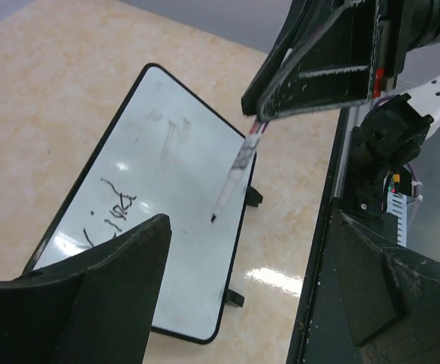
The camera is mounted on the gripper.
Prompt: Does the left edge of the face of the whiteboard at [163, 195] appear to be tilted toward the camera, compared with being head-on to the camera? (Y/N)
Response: Y

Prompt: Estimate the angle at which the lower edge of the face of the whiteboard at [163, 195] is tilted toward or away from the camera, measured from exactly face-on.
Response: 17 degrees toward

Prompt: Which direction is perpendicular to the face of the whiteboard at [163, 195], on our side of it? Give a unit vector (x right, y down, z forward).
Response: [0.69, -0.27, -0.67]

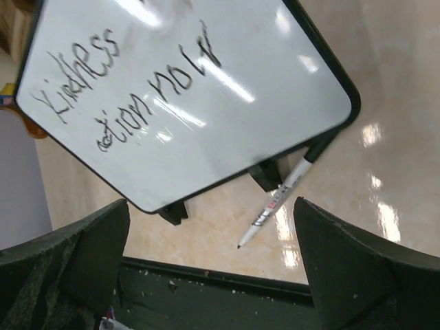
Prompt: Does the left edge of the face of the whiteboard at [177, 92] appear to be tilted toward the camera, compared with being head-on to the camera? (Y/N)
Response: N

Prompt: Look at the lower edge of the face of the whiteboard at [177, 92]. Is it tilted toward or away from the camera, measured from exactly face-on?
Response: away

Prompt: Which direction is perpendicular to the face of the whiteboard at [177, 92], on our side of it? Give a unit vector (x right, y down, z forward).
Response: [-0.32, 0.66, -0.68]

